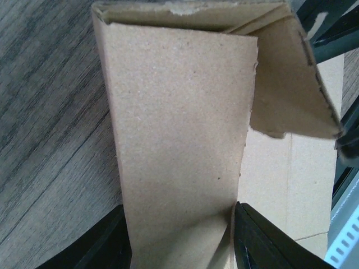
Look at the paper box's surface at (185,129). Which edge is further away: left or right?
right
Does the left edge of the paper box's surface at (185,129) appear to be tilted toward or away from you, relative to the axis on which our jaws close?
toward
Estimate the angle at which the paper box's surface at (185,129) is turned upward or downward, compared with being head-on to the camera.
down by 15 deg
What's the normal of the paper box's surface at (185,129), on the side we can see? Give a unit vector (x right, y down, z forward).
[0.48, 0.24, -0.84]
